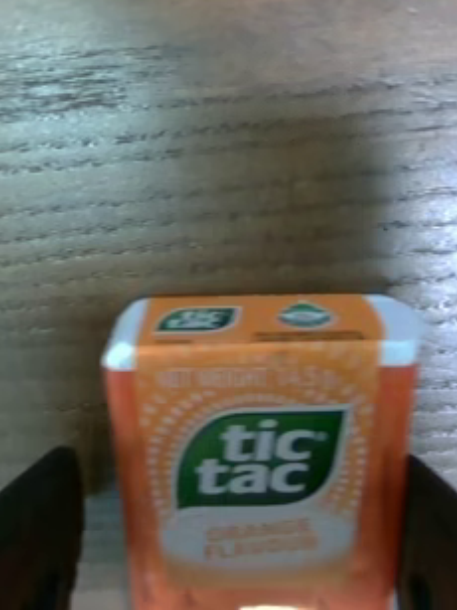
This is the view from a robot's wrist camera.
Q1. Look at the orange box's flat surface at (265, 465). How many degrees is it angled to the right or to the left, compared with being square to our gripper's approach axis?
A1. To the right by 4 degrees

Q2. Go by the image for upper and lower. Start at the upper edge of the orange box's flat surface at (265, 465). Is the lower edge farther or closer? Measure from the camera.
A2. Farther

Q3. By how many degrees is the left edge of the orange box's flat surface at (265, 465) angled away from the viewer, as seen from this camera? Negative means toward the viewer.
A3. -4

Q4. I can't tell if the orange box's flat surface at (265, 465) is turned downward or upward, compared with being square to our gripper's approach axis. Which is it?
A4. Upward

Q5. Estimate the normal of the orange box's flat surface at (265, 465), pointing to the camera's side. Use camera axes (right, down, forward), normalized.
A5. (0.01, 0.36, -0.93)

